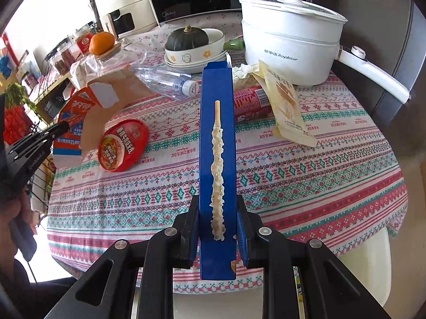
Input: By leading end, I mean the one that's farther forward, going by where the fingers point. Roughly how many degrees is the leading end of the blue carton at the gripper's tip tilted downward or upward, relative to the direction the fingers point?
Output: up by 64°
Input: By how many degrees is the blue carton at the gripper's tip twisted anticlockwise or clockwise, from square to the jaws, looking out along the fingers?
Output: 0°
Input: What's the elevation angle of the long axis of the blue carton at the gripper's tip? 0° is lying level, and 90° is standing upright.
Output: 19°
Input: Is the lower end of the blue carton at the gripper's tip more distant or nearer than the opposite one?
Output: nearer
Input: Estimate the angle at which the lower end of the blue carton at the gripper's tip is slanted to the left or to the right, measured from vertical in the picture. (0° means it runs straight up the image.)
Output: 0°
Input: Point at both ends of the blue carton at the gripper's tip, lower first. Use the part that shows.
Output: [217, 280] and [217, 61]
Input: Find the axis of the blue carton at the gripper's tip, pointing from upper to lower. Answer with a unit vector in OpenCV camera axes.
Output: [0.00, 0.98, -0.18]
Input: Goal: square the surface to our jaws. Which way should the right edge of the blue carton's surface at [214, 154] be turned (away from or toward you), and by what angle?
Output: turn it away from me by 3°
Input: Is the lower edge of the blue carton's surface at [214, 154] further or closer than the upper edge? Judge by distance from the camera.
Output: closer
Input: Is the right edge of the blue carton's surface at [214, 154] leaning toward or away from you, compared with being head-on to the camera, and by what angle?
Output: toward by 4°
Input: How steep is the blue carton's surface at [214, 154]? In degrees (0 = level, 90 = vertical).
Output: 19°
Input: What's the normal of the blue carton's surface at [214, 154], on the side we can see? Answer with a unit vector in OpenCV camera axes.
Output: [-0.07, -0.19, -0.98]
